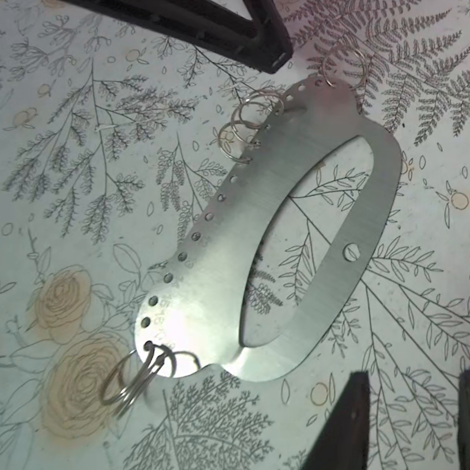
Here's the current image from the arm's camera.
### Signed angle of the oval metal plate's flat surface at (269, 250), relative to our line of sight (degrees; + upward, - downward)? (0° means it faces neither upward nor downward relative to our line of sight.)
18

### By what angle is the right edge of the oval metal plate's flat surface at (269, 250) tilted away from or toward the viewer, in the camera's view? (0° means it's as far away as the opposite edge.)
toward by 24°

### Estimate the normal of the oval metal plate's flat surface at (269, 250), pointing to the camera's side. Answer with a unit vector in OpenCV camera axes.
(-0.45, -0.32, -0.83)

